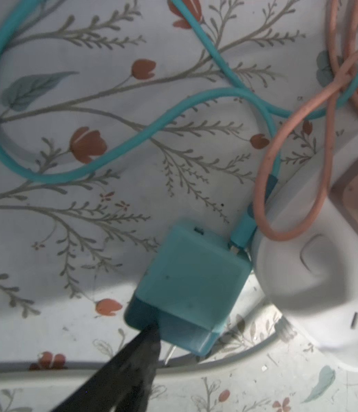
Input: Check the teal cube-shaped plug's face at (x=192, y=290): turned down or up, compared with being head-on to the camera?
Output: down
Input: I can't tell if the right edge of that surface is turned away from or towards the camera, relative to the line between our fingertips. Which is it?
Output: away from the camera
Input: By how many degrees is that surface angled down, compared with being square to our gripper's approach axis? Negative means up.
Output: -20
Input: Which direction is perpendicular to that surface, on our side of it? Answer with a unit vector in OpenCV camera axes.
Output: x=-0.13, y=0.11, z=-0.99
